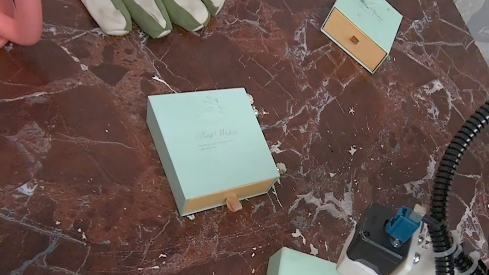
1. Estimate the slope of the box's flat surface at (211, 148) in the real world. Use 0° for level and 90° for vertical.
0°
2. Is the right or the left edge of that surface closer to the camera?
the left edge
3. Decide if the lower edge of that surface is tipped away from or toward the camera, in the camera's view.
toward the camera
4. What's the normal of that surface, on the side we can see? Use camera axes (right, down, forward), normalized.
[0.31, -0.54, -0.78]
